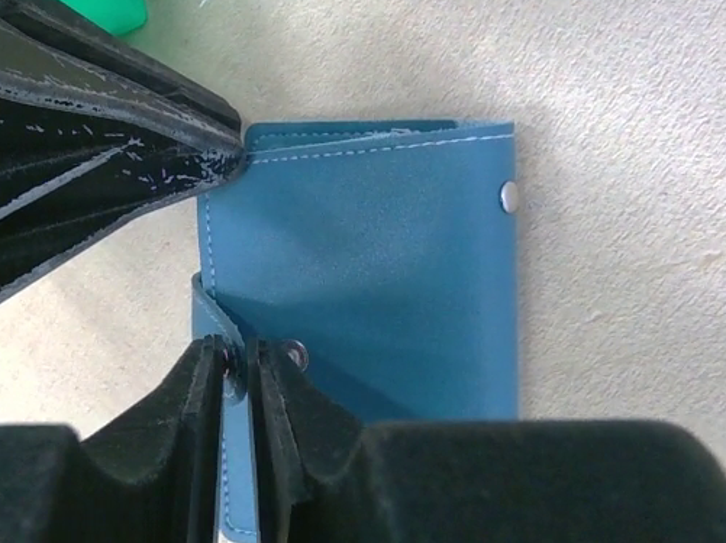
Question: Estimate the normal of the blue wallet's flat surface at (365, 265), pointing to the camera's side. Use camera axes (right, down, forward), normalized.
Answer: [-0.33, 0.21, -0.92]

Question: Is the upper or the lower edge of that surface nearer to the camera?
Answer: upper

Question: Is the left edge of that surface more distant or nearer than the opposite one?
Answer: more distant

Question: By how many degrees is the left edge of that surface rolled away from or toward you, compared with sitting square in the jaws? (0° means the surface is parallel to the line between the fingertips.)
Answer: away by 30 deg

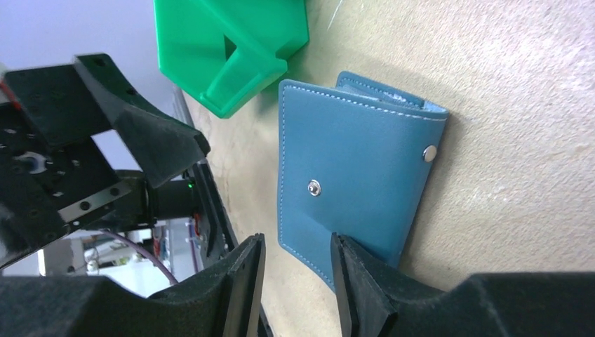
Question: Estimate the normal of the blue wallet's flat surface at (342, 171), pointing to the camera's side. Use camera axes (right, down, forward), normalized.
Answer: [-0.74, 0.27, -0.62]

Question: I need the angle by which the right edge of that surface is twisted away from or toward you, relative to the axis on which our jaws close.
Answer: toward by 47 deg

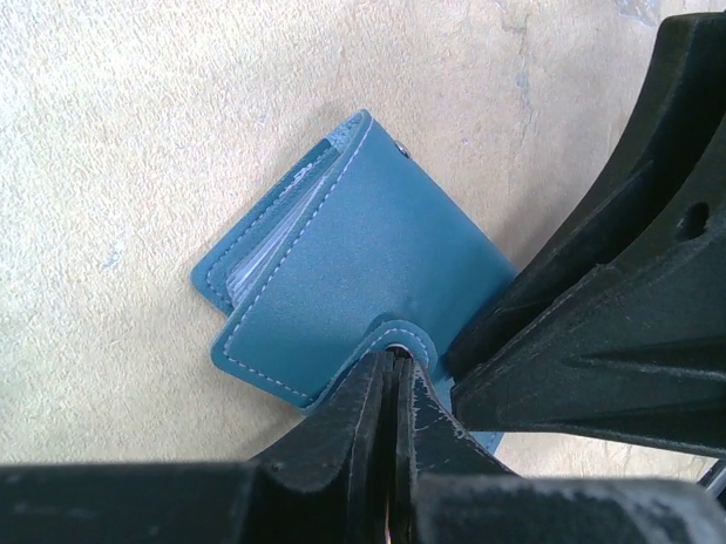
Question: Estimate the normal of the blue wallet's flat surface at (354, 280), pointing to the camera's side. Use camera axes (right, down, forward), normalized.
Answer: [0.43, 0.11, -0.90]

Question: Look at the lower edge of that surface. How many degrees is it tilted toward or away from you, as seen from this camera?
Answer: away by 8 deg

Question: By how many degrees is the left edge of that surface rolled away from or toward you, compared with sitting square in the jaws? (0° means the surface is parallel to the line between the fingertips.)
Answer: toward by 31 deg

